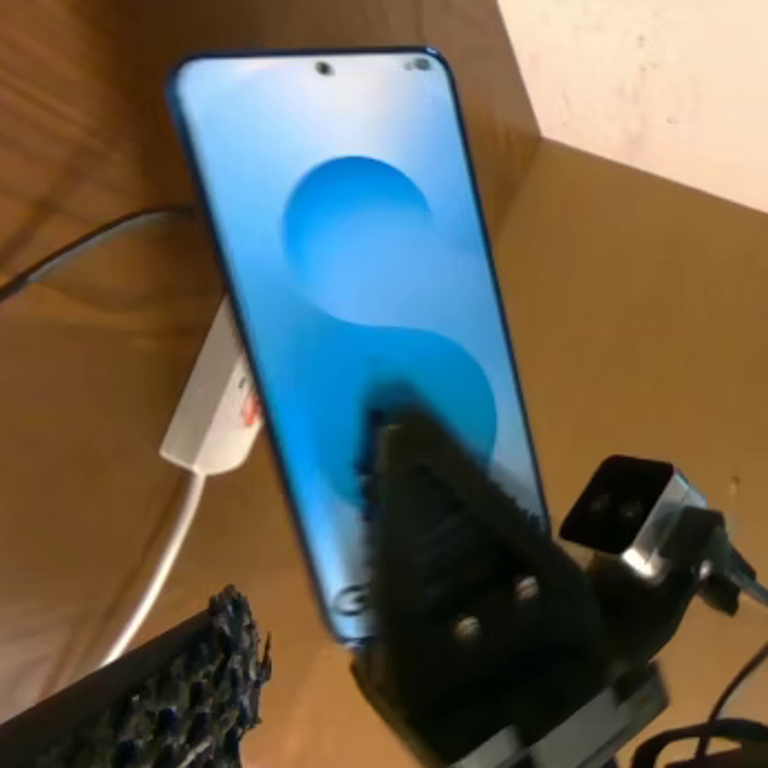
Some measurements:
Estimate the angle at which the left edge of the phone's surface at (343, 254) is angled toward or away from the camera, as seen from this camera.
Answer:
10° toward
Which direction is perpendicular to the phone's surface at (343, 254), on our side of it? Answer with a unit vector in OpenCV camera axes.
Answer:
x=0.23, y=0.08, z=-0.97
